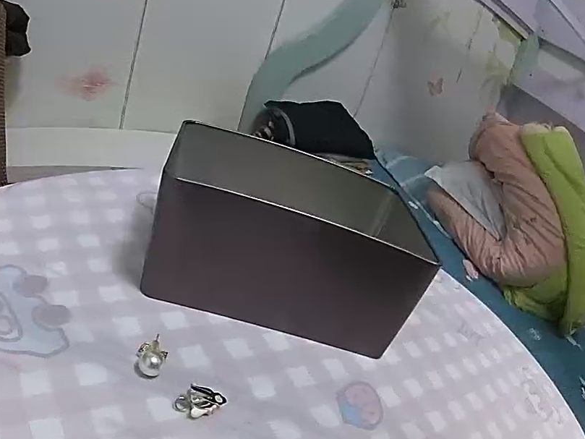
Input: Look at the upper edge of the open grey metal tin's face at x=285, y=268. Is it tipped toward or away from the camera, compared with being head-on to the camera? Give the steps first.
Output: Normal (right, down, forward): [0.08, 0.46, -0.88]
Result: toward
